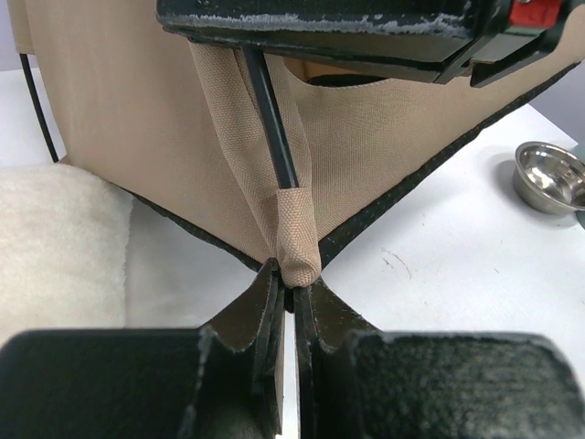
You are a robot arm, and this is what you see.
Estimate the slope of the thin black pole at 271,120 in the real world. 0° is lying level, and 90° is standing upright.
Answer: 50°
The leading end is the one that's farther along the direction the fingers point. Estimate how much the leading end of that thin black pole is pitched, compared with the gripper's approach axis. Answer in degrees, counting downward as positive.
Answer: -62
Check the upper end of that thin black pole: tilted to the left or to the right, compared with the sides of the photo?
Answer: To the left
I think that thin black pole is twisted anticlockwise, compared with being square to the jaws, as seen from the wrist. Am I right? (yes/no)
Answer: Yes
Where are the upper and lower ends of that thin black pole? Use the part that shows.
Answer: 252,45 and 289,189
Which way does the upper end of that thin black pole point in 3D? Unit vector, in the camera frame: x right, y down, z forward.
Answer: (-0.24, -0.91, -0.35)
